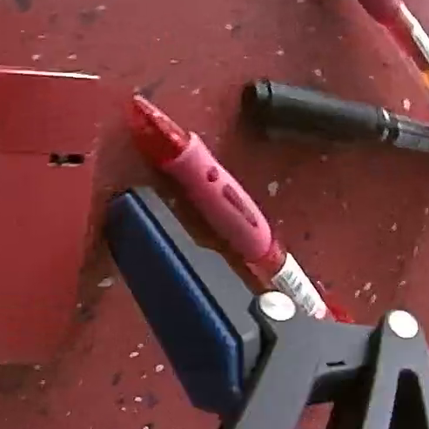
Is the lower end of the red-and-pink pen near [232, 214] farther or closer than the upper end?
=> farther
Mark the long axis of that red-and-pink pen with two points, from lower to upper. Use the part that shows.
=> [326, 326] and [128, 104]
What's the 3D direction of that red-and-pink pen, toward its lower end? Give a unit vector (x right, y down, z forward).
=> x=0.57, y=0.58, z=0.58
